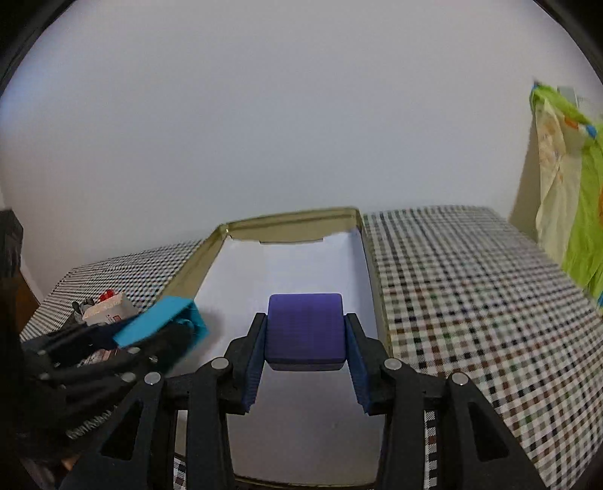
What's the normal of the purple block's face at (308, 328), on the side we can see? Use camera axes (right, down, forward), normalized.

[-0.10, -0.60, -0.80]

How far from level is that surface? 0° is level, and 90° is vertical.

22 degrees

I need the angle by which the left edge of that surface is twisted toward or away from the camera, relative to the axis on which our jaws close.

5 degrees away

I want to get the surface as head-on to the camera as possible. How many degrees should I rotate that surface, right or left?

turn it 4 degrees right

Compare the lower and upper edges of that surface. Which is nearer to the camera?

lower

